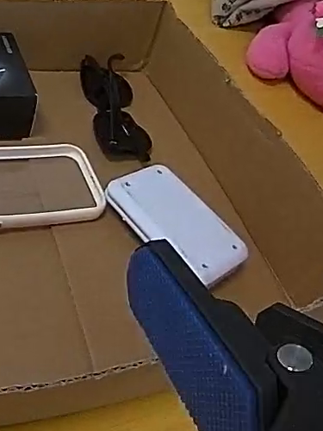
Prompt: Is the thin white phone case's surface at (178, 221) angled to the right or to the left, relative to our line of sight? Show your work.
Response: Normal (right, down, forward): x=0.33, y=-0.68, z=-0.65
Result: Right.

